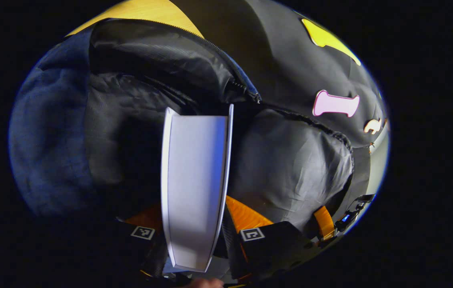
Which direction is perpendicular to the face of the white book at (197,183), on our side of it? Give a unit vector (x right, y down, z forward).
[0.16, -0.09, -0.98]
